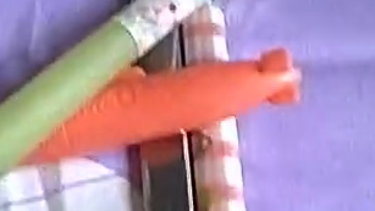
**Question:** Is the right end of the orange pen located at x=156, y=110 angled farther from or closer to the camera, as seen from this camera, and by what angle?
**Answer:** 7° closer to the camera

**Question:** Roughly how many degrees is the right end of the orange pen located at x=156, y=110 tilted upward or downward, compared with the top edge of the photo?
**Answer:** 17° upward

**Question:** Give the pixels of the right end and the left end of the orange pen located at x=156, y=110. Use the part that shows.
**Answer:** x=297, y=66 and x=16, y=153

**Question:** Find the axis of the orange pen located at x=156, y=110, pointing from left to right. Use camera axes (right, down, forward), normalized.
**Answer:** [0.95, -0.29, -0.08]

